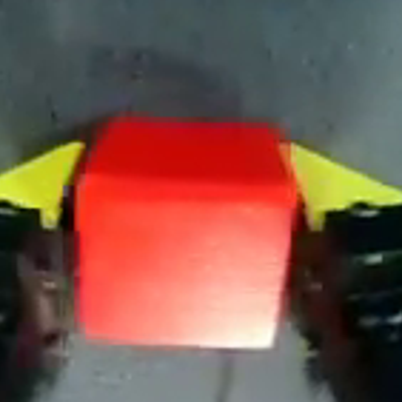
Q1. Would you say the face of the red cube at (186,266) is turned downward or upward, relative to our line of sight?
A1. Down

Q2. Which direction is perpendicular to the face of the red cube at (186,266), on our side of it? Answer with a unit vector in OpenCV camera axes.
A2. (0.01, 0.44, -0.90)

